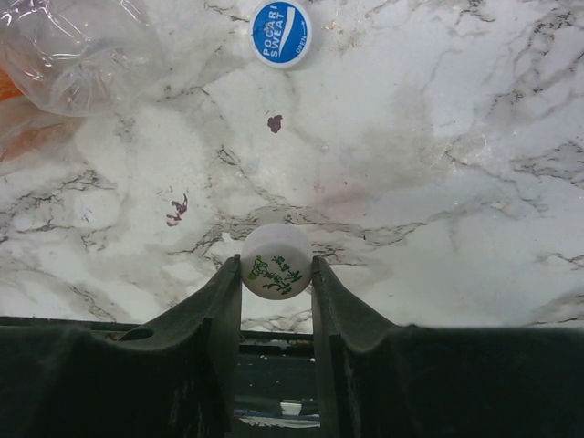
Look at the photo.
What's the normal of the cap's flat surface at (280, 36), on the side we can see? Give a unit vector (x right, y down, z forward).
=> (-0.16, 0.40, -0.90)
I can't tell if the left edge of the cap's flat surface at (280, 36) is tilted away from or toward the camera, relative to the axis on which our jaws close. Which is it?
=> away from the camera
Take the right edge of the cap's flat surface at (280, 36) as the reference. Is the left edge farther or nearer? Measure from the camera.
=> farther
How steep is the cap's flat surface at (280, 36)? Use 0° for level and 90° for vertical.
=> 0 degrees
